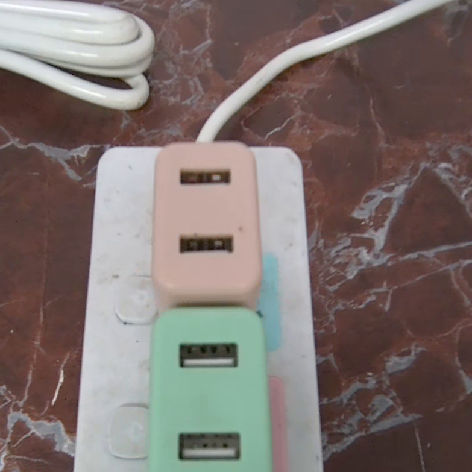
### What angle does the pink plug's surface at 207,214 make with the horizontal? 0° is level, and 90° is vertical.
2°

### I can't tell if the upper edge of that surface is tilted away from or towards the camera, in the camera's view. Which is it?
Away from the camera

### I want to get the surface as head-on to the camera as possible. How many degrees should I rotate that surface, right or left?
0°

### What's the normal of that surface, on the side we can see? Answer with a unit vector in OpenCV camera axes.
x=0.05, y=-0.54, z=-0.84

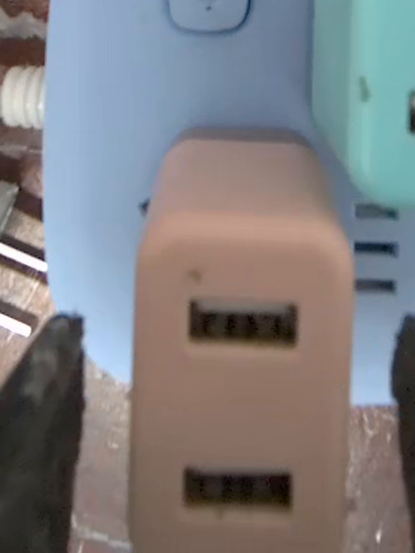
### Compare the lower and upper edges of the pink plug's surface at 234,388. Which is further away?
The lower edge

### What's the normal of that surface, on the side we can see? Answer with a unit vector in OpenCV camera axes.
x=-0.05, y=0.40, z=-0.92

